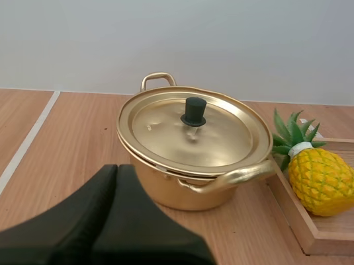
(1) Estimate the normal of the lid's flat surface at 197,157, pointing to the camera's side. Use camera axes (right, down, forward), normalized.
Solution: [0.12, -0.81, -0.57]
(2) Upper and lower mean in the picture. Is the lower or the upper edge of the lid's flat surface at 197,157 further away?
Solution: Upper.
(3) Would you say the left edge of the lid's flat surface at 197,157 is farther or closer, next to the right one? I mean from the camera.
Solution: Closer.
